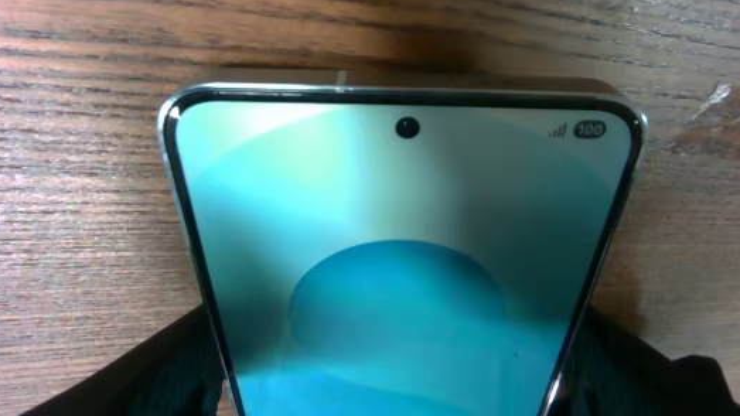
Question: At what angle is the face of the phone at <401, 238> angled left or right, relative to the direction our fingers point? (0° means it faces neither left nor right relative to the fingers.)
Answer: Right by 3 degrees.

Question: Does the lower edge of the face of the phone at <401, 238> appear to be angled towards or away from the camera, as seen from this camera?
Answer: Away from the camera.

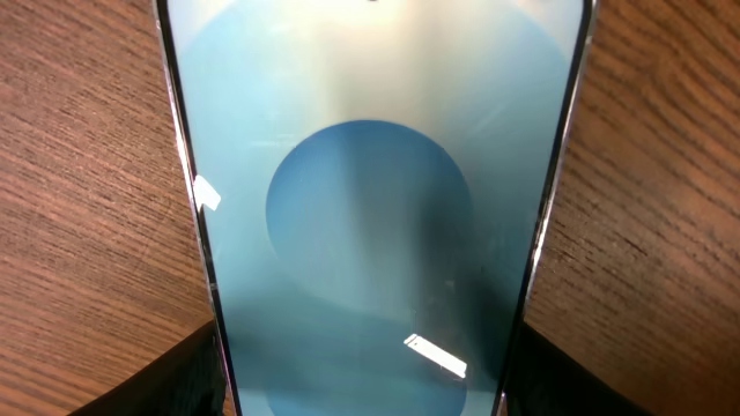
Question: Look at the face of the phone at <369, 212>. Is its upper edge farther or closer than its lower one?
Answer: Closer.

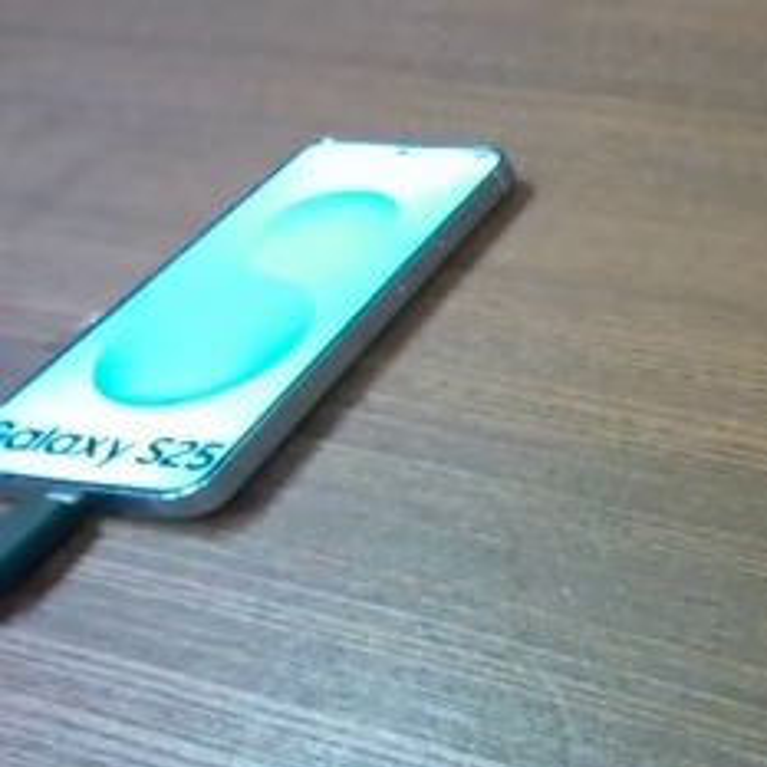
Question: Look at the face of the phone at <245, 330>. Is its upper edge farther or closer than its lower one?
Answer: Farther.

